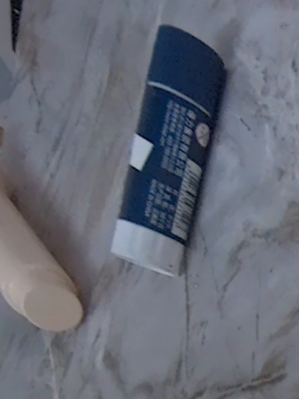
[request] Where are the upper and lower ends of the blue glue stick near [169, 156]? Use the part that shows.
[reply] [194, 36] and [146, 267]
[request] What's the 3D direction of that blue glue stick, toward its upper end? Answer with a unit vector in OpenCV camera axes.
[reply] (0.30, -0.94, 0.14)
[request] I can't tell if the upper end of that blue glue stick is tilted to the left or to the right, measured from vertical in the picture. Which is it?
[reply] to the right
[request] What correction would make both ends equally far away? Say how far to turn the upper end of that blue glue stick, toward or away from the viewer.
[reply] turn it 11° toward the viewer
